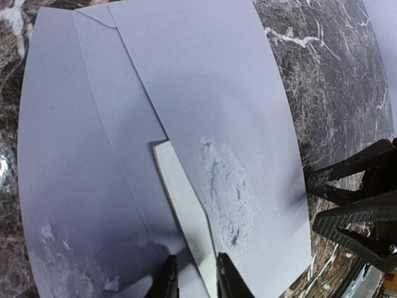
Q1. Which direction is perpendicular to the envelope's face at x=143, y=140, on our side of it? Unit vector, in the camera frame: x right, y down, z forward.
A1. x=0.49, y=0.01, z=-0.87

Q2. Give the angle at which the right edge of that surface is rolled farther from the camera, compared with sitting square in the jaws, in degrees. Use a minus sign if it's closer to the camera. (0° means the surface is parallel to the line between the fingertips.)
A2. 29

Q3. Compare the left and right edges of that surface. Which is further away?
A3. Right

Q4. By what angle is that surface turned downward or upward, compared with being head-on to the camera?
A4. 2 degrees up

